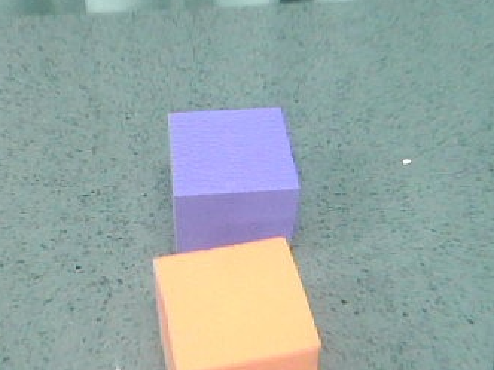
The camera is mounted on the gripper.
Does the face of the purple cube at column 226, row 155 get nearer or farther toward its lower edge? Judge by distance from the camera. nearer
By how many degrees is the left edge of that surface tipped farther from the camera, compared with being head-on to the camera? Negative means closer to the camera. -3
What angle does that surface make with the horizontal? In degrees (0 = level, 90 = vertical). 0°
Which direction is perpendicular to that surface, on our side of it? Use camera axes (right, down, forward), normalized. [0.05, -0.69, -0.72]
